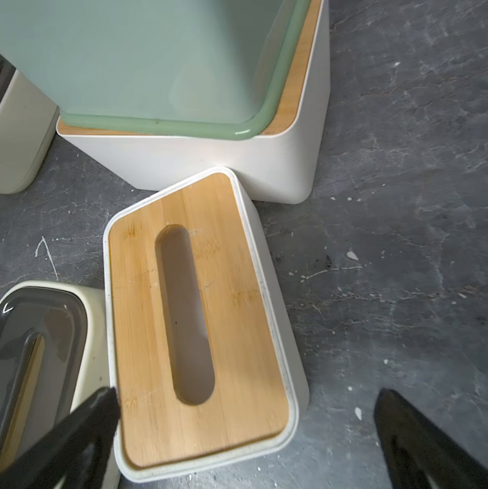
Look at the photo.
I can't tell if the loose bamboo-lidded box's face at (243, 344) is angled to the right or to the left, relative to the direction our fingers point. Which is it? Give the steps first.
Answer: Normal (right, down, forward): [-0.33, -0.27, -0.91]
Fingers: [0.03, -0.44, 0.90]
Result: to the left
